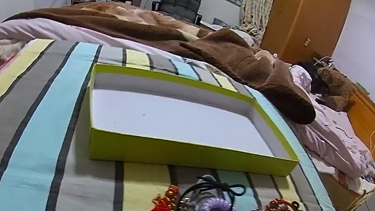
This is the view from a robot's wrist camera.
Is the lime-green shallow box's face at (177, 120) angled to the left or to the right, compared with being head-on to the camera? Right.
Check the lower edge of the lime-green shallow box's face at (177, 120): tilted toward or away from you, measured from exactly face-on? Toward.
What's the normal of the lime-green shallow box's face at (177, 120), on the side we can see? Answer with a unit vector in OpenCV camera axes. (0.37, -0.81, -0.44)
